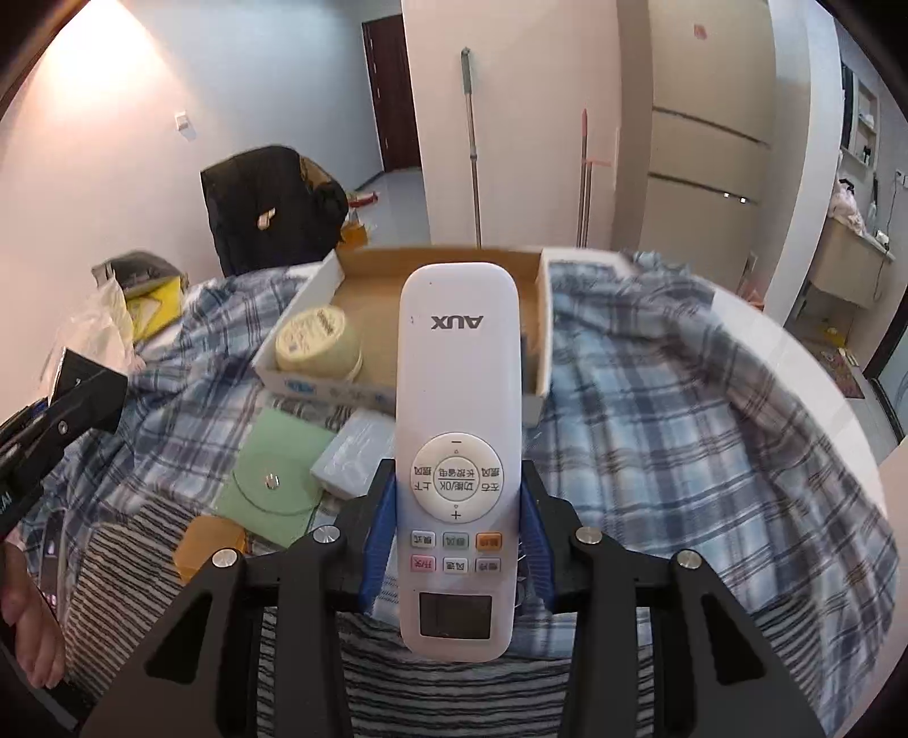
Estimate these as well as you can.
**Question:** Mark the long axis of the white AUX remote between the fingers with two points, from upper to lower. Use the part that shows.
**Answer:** (459, 262) and (456, 661)

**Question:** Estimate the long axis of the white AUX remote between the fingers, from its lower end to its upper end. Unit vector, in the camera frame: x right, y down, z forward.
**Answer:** (0.01, -0.98, 0.17)

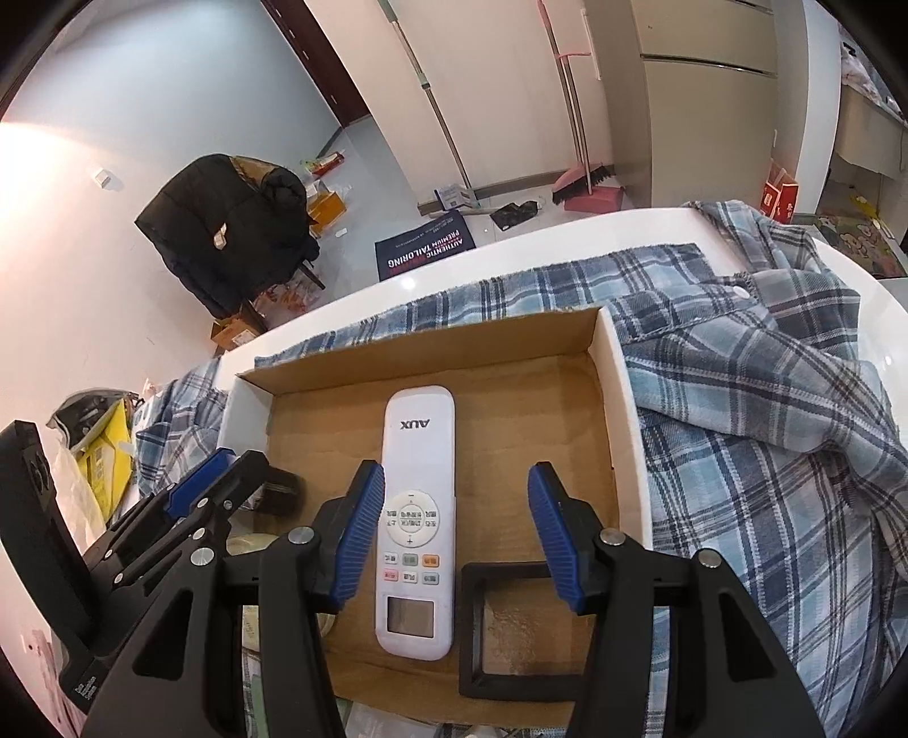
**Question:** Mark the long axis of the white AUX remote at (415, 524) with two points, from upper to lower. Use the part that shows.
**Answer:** (422, 385) and (412, 660)

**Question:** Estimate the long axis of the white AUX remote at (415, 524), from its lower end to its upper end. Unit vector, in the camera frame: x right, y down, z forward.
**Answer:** (0.01, -0.88, 0.48)

